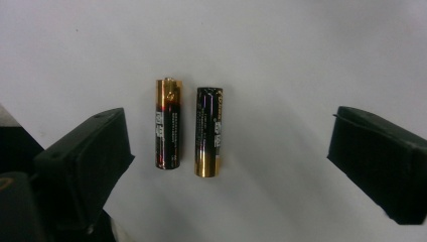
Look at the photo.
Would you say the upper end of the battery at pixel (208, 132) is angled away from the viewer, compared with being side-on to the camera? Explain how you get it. Ends: upper (210, 87); lower (205, 177)
Axis, lower to upper (right, down, forward): (0.06, -0.99, -0.15)
Result: no
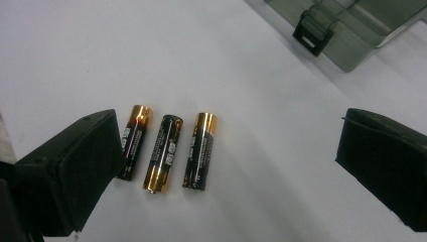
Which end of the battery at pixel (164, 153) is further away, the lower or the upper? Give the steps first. Ends: upper (174, 115); lower (152, 193)
Axis, lower to upper (right, down, forward): (0.19, -0.92, 0.35)
Result: the upper end
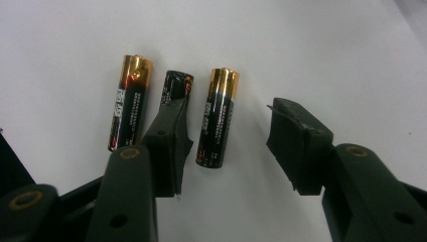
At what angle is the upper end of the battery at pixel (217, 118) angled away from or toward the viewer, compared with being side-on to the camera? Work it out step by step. Ends: upper (227, 68); lower (207, 167)
Axis, lower to upper (right, down, forward): (0.20, -0.98, -0.03)
Result: toward the viewer by 1 deg
